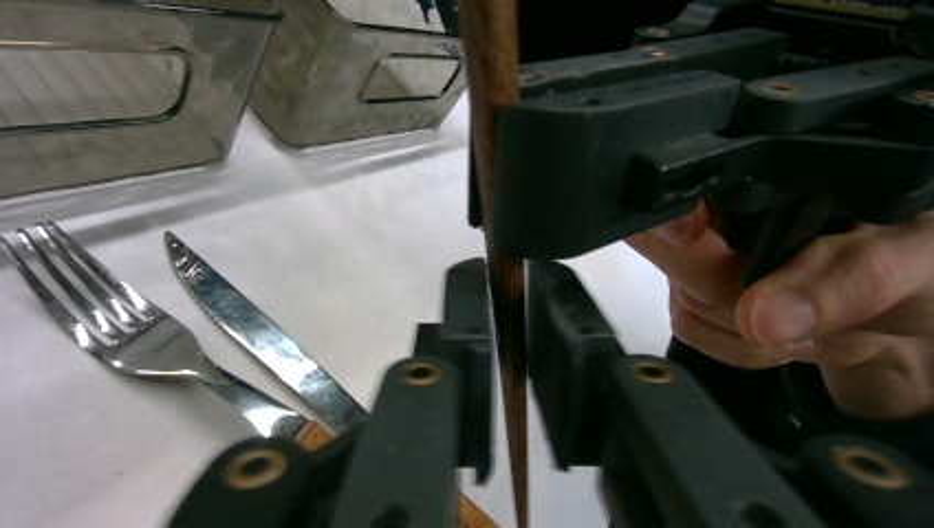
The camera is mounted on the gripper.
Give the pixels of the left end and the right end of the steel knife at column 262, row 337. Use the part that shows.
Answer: column 156, row 239 and column 359, row 427
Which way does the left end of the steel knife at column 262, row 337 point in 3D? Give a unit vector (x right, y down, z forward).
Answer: x=-0.74, y=-0.67, z=0.01
